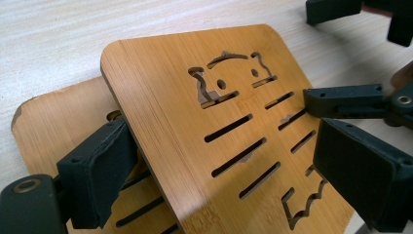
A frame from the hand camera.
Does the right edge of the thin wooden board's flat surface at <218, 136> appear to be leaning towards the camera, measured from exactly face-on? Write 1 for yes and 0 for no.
0

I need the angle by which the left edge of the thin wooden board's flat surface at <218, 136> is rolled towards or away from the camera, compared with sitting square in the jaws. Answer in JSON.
{"direction": "towards", "degrees": 26}

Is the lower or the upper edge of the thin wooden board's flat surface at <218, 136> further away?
The upper edge.

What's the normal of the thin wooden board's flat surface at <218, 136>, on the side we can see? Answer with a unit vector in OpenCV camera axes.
[0.43, -0.36, -0.83]

